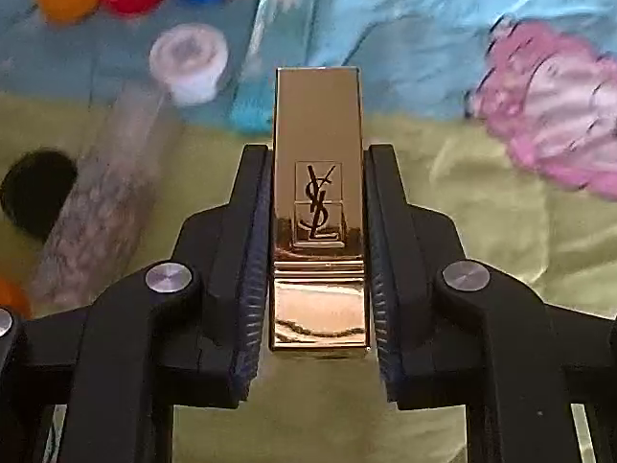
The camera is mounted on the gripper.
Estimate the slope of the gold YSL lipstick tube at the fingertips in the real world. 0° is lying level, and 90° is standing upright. 7 degrees
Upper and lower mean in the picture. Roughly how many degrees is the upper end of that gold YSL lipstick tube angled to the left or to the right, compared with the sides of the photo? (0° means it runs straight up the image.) to the left by 2 degrees
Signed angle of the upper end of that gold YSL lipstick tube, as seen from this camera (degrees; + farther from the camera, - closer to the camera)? 20
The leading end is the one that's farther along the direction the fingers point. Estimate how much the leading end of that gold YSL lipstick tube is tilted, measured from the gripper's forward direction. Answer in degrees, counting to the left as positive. 2
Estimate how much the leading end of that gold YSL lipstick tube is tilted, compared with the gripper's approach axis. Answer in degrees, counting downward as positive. -37
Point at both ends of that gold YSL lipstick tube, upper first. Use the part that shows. [315, 68] and [324, 355]
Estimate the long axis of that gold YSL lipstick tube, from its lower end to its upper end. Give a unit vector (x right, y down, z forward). [-0.02, -0.96, 0.29]
